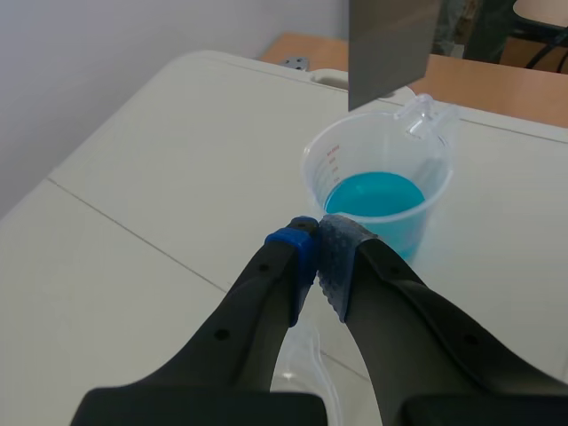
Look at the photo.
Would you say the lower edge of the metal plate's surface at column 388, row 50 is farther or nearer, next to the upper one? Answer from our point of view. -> farther
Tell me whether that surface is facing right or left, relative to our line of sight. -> right
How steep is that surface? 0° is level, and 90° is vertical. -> 87°
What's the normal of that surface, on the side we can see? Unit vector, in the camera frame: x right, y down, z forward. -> (0.37, 0.68, -0.63)
